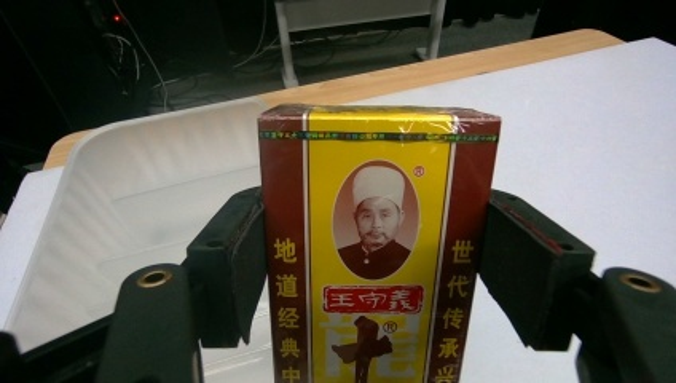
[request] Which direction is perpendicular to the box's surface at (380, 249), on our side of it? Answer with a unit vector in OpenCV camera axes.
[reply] (0.02, 0.26, -0.97)
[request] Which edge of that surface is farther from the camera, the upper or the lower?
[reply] The lower edge.
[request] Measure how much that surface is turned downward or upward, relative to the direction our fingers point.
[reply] Upward by 3°.
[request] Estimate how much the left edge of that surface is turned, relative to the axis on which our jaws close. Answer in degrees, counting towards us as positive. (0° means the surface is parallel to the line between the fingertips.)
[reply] 1
